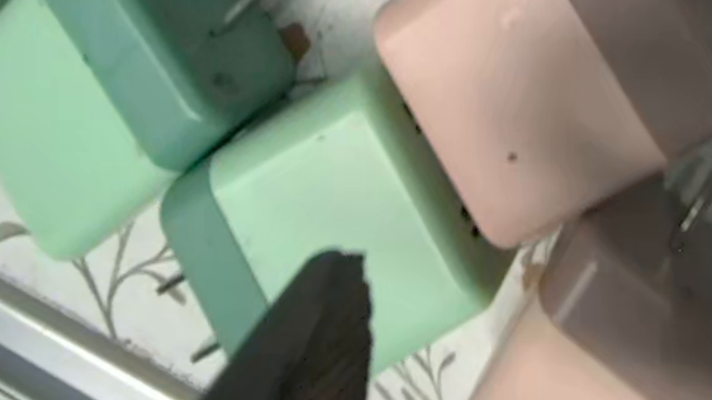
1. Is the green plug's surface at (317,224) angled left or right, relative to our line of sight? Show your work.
Normal (right, down, forward): (-0.43, 0.38, -0.82)
Result: left
